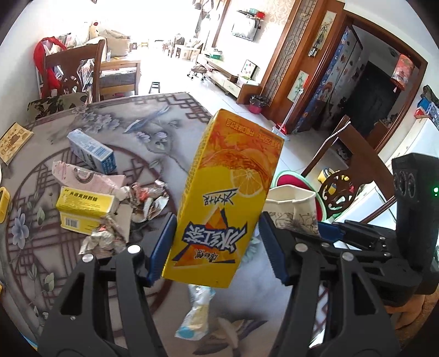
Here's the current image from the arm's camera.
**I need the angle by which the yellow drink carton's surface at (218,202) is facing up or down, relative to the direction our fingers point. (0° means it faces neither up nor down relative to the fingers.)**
14 degrees up

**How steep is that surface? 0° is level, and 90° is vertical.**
43 degrees

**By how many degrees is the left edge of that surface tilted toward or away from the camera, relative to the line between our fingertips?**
11 degrees toward the camera

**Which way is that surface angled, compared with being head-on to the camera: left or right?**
Right

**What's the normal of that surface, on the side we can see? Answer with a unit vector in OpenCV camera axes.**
x=0.21, y=0.06, z=-0.98

